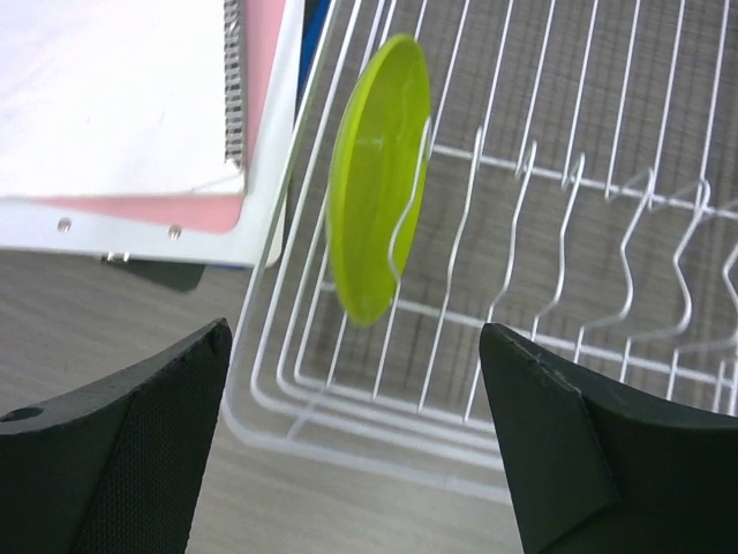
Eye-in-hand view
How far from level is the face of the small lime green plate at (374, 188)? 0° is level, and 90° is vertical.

74°

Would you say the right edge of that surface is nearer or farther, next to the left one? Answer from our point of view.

farther

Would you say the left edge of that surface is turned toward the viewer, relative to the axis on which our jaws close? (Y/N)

Y

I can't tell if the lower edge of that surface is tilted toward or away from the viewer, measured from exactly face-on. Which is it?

away from the viewer

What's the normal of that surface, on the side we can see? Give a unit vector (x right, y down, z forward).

[0.93, 0.18, -0.31]

